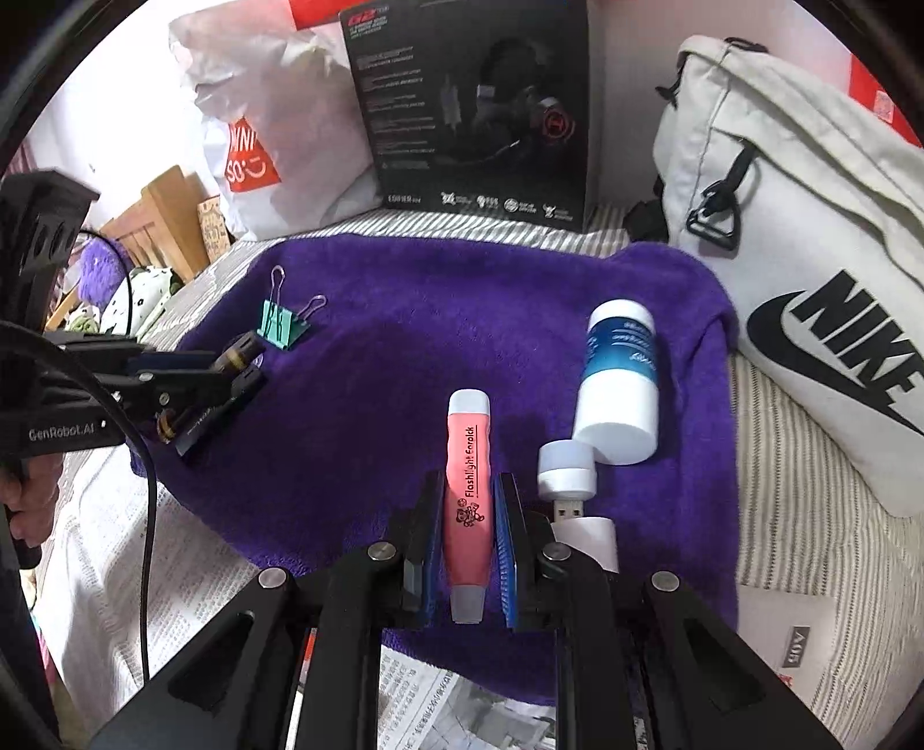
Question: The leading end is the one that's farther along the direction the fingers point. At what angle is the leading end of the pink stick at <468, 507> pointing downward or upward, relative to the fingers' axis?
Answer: Up by 37 degrees.

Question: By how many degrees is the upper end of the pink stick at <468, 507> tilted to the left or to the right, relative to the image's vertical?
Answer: 0 degrees.

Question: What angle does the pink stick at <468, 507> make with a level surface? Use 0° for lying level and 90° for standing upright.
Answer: 1 degree.

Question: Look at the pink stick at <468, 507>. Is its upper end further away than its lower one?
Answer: Yes.

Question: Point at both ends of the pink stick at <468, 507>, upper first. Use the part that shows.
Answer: <468, 389> and <468, 623>

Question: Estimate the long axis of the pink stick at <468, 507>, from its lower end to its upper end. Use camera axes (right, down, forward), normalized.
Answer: [0.01, -0.76, 0.65]

